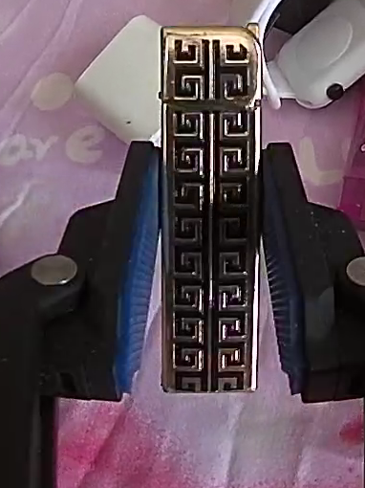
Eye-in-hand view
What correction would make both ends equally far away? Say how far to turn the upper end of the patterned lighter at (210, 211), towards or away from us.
Turn it 2° away from us

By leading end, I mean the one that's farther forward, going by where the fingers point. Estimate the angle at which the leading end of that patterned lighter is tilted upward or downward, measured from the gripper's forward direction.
57° up

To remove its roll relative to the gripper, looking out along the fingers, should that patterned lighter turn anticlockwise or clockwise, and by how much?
Turn it 1° anticlockwise

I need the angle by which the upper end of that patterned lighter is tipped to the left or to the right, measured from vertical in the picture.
1° right

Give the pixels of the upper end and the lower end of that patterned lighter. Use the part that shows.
(211, 28) and (207, 392)

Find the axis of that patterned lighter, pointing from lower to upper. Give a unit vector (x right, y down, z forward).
(0.02, -1.00, -0.09)

